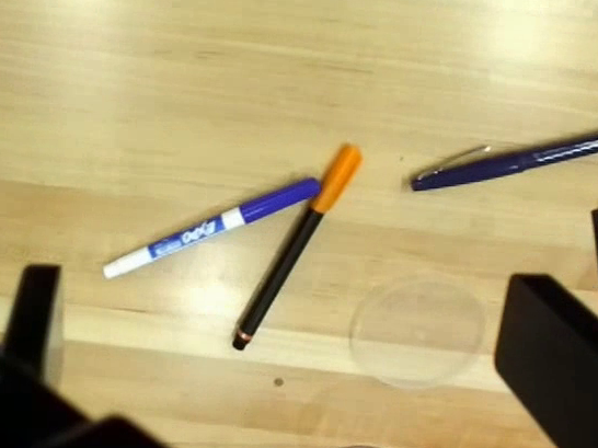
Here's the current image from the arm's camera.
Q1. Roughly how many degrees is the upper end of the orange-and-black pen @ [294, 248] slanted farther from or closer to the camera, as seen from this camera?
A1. 19 degrees closer

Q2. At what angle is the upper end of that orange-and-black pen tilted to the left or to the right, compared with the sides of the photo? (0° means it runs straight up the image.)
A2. 32 degrees right

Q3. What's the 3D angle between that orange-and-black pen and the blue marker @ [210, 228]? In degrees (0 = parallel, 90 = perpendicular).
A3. 38 degrees

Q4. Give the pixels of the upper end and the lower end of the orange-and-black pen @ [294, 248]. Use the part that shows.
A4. [356, 147] and [233, 347]

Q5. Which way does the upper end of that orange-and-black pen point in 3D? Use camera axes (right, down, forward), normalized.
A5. [0.49, -0.82, -0.29]

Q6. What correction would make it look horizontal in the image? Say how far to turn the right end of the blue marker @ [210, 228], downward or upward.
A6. turn it 23 degrees down

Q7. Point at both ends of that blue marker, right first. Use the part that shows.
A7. [319, 183] and [103, 272]

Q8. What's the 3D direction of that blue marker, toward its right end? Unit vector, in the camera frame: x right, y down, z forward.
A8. [0.92, -0.38, -0.07]

